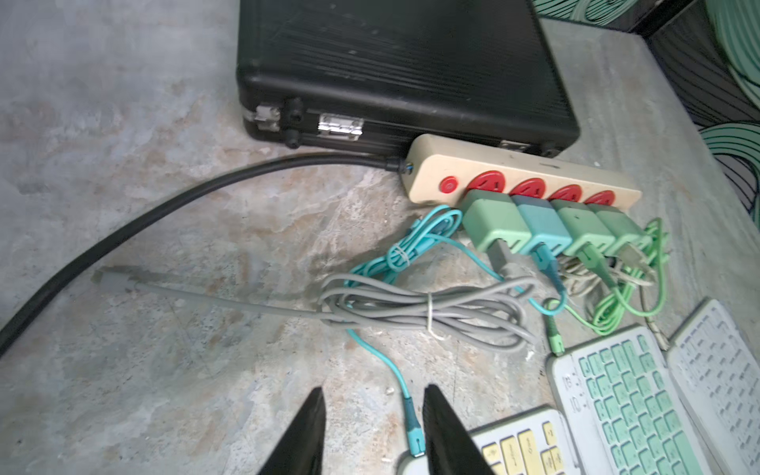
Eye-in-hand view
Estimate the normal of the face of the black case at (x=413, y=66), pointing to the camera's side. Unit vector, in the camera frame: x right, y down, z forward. (0.32, -0.31, -0.90)
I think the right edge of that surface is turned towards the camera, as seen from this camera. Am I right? No
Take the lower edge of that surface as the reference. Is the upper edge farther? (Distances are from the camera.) Yes
